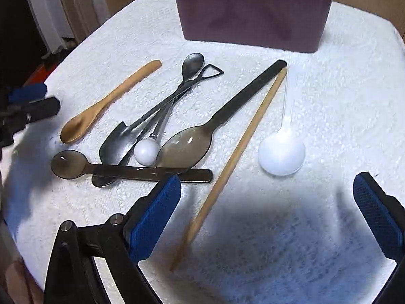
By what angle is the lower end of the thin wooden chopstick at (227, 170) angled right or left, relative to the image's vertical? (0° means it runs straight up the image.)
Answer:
30° left
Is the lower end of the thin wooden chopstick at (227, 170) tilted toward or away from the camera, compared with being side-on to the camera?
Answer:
toward
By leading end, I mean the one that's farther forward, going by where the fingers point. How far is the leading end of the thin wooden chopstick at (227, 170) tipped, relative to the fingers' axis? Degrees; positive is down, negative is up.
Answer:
-36
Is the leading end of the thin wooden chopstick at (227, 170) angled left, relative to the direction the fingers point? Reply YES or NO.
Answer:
NO
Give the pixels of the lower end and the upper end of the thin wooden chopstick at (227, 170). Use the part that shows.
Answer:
(171, 270) and (286, 68)
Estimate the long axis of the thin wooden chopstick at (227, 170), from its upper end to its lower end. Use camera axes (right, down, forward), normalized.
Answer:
(-0.53, 0.79, -0.30)
